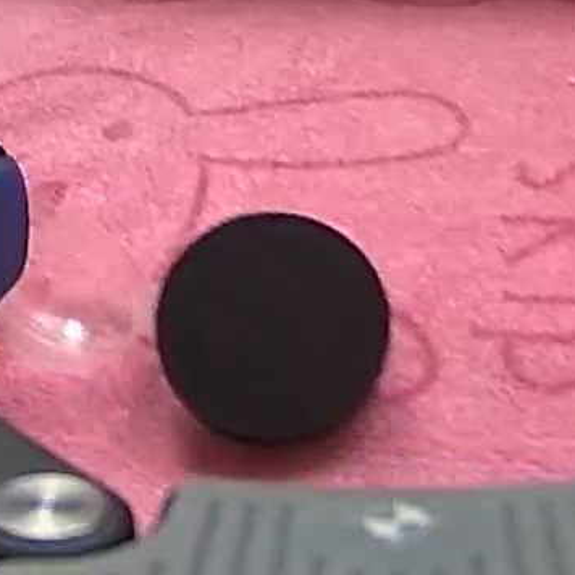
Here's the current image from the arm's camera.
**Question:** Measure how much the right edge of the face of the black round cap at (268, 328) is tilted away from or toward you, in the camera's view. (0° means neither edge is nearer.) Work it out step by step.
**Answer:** Normal (right, down, forward): x=-0.05, y=-0.02, z=-1.00
Result: 4 deg toward me

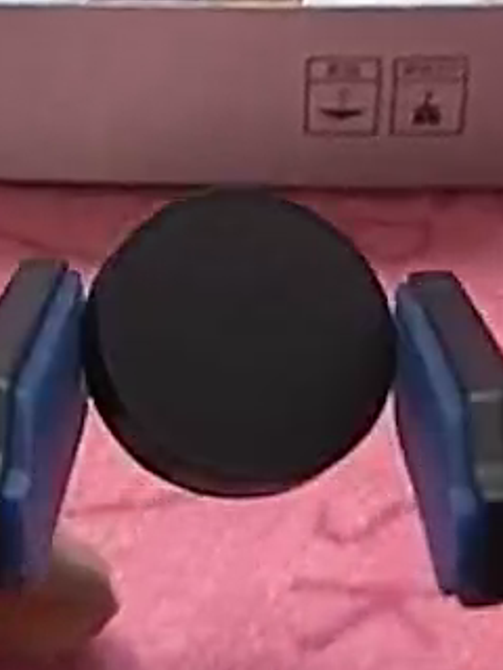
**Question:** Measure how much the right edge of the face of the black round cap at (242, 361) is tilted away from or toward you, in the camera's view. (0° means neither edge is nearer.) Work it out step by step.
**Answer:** Normal (right, down, forward): x=-0.05, y=-0.06, z=-1.00
Result: 3 deg toward me

